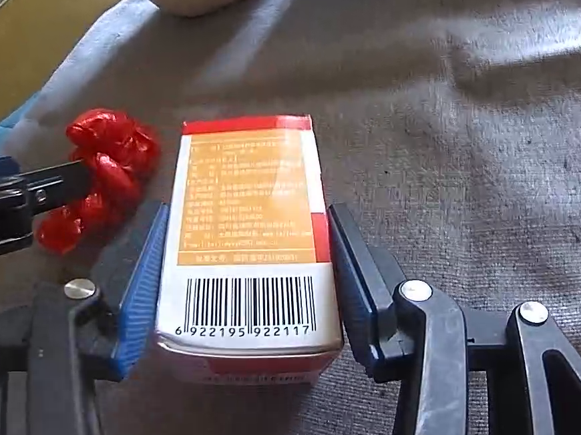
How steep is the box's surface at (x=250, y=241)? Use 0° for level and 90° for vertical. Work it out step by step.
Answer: Normal (right, down, forward): (0.02, -0.56, -0.83)
Up: (-0.37, -0.47, -0.80)
Result: 23 degrees.
